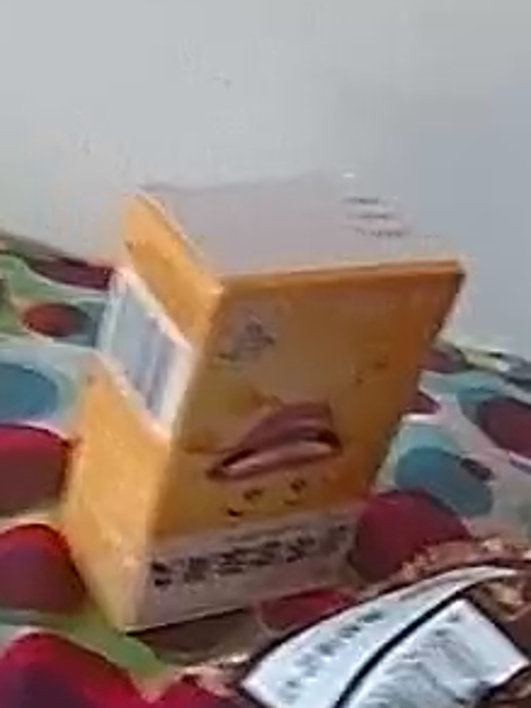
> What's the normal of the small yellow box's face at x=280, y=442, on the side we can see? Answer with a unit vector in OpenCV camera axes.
[0.48, 0.63, -0.61]
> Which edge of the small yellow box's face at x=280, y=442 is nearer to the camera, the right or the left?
The left edge
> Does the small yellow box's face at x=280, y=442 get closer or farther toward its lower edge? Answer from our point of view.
Farther
